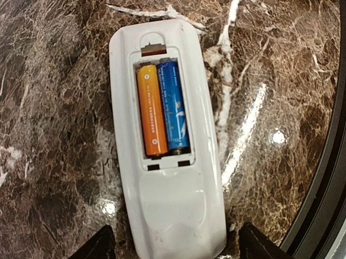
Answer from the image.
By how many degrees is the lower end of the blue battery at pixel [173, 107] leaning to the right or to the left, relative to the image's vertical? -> 8° right
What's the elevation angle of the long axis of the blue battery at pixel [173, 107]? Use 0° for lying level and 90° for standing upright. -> 1°
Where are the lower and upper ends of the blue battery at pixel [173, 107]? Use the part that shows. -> [179, 153] and [167, 61]
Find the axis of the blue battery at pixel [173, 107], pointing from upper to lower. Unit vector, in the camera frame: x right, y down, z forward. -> (0.13, 0.99, -0.07)
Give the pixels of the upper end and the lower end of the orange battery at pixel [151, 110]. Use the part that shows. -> [145, 65] and [157, 155]
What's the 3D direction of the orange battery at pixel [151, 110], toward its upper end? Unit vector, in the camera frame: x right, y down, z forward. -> (-0.14, -0.99, 0.07)
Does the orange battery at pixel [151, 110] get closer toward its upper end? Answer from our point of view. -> nope
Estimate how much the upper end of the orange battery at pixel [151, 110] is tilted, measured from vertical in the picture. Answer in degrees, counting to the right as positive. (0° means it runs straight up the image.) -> -7
